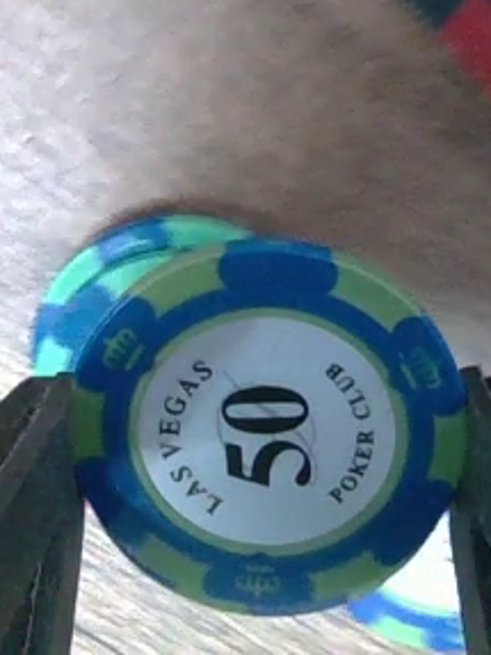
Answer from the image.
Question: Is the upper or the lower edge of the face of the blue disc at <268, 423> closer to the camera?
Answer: Upper

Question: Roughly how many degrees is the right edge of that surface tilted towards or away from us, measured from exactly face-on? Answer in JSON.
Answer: {"direction": "none", "degrees": 0}

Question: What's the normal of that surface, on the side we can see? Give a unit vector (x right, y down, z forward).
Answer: (-0.02, 0.24, -0.97)

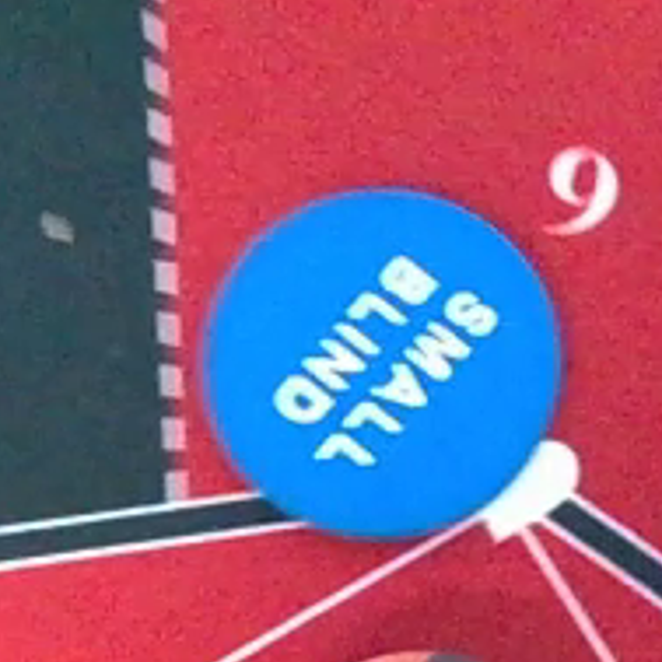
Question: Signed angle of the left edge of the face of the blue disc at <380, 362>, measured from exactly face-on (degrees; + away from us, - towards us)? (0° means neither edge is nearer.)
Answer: 2

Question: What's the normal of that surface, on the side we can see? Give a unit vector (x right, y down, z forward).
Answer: (-0.07, -0.38, -0.92)

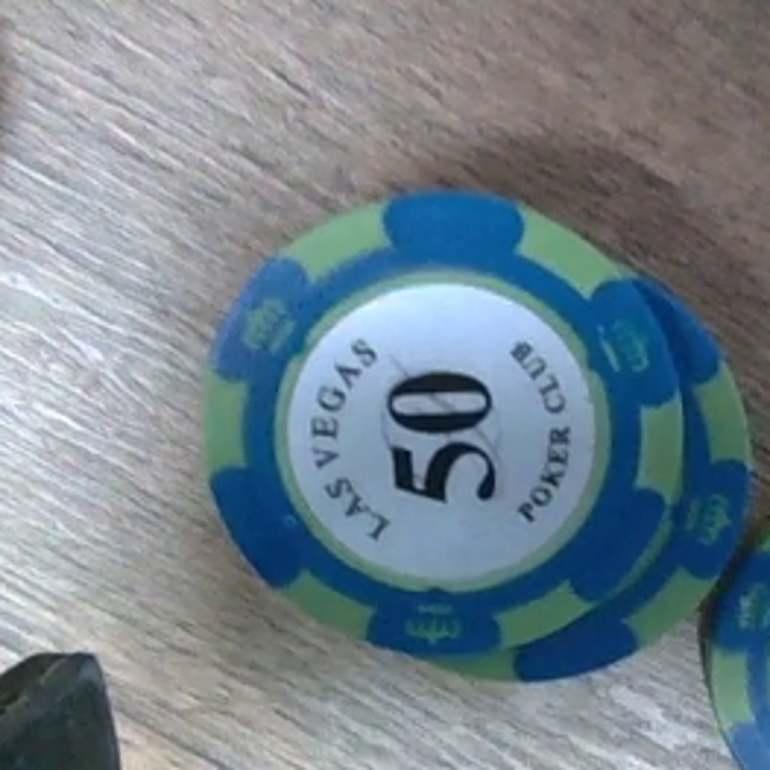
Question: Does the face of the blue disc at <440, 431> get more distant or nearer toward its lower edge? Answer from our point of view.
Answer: More distant

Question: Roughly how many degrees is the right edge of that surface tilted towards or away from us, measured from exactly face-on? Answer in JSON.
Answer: {"direction": "towards", "degrees": 4}

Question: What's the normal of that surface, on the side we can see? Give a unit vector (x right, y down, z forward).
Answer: (-0.12, 0.22, -0.97)

